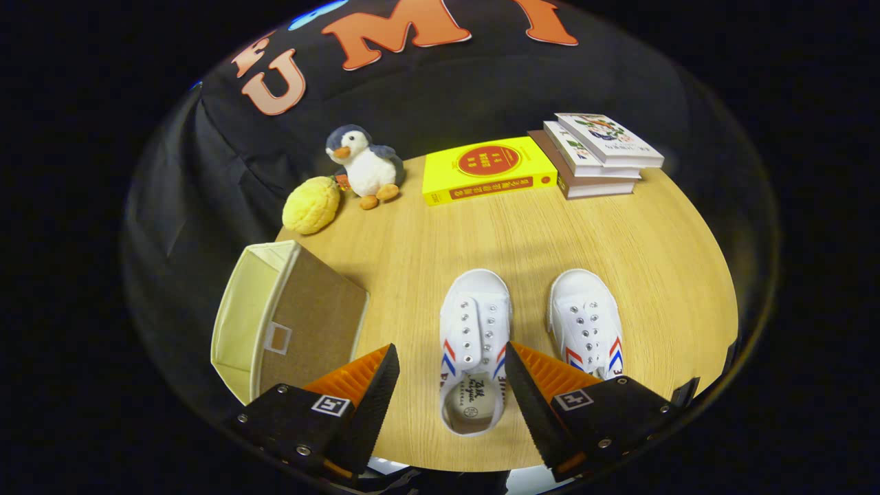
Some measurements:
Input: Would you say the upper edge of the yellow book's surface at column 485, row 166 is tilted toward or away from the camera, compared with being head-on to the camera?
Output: away
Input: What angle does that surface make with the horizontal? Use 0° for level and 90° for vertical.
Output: 1 degree
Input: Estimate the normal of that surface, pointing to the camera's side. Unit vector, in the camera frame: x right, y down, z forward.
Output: [-0.29, -0.55, -0.78]
